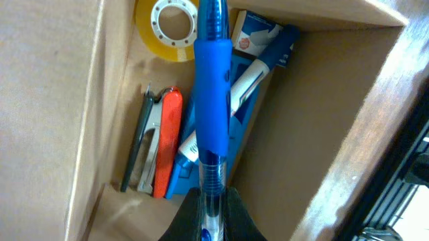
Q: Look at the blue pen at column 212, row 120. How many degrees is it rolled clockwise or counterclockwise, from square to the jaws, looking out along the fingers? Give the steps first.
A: Ends: upper column 212, row 0; lower column 212, row 240
Axis, lower to upper (right, down, forward): [0.00, -0.94, -0.35]
Fingers: [0.01, -0.44, 0.90]
Result: 0°.
